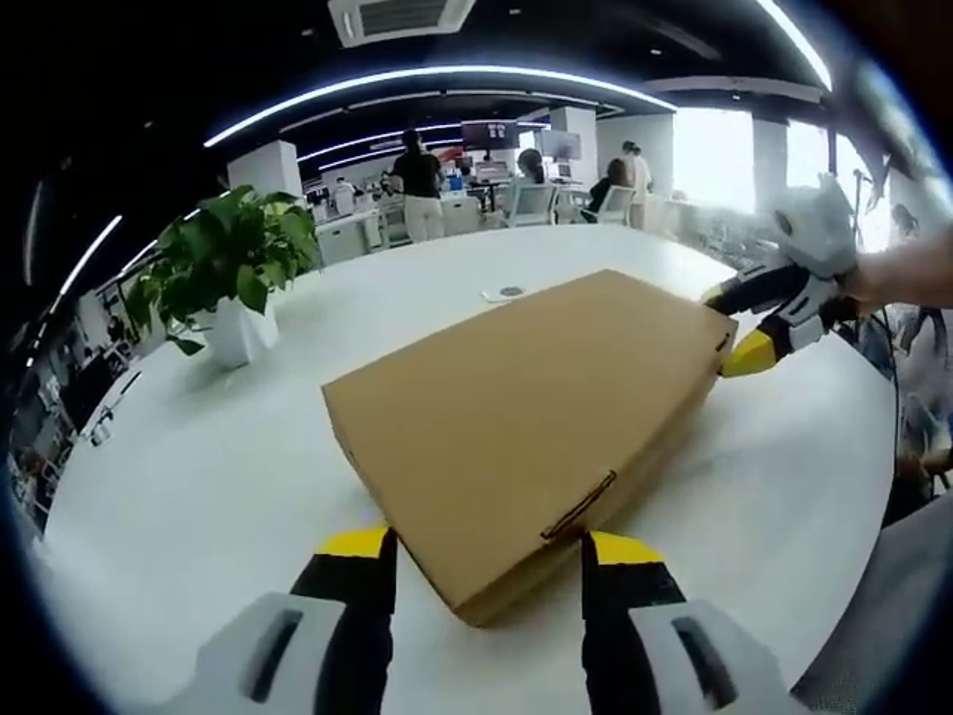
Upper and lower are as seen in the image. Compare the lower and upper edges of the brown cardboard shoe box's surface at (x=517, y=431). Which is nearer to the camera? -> Lower
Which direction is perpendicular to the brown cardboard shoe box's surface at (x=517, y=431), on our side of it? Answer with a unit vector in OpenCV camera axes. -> [-0.09, -0.82, -0.56]
